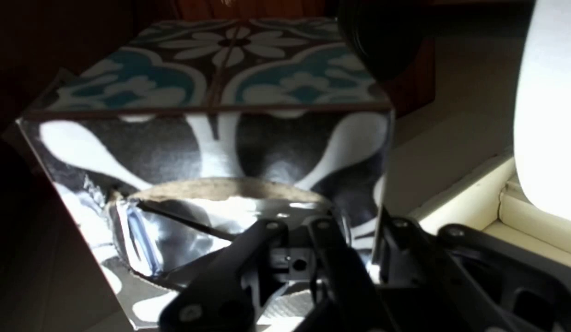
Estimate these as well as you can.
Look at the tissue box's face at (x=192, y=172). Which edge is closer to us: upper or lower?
The upper edge

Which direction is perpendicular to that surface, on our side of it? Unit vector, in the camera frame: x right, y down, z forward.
(0.00, 0.55, -0.84)

